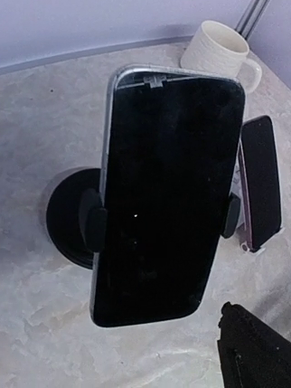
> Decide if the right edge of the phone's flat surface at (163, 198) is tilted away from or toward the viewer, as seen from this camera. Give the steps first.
Normal (right, down, forward): [0.31, 0.36, -0.88]
Result: away
